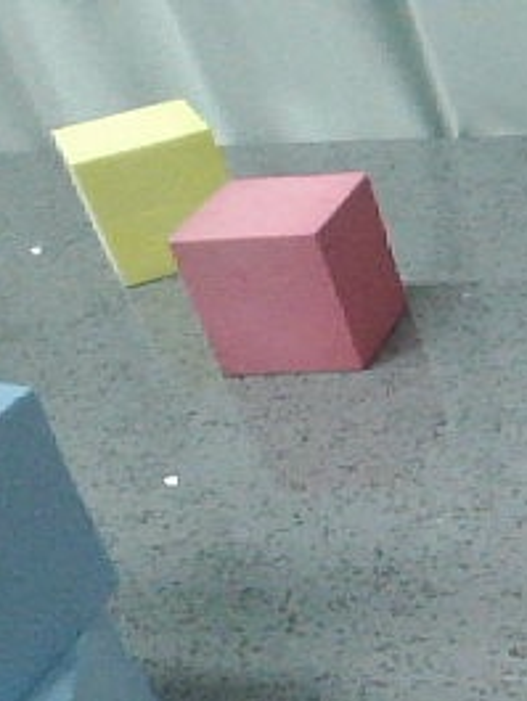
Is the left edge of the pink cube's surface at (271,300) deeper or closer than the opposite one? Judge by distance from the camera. Deeper.
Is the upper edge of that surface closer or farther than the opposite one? Closer.
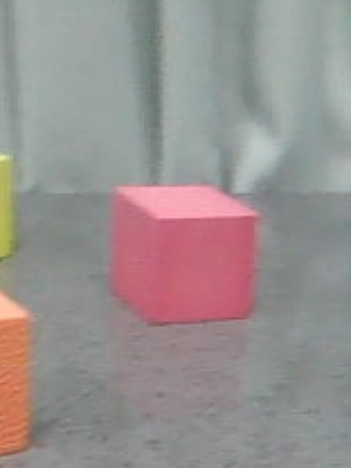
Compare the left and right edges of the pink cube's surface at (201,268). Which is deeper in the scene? Right.
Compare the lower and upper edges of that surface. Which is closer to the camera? Upper.
